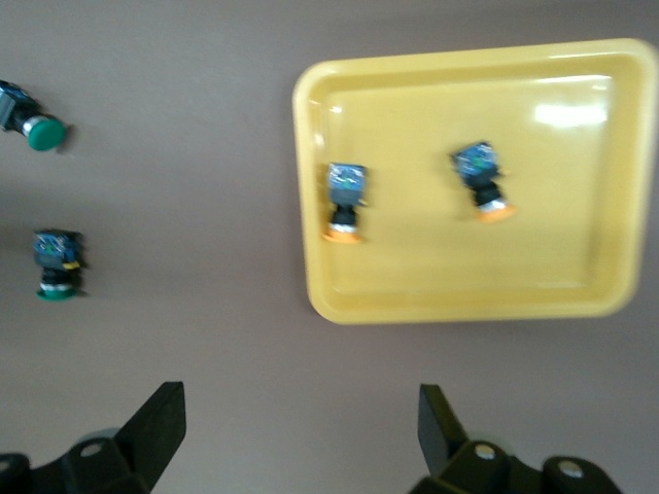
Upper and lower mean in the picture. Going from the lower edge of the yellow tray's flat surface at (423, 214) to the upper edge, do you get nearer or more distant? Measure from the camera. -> nearer
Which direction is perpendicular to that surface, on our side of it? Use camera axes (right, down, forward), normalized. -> (-0.08, 0.24, -0.97)
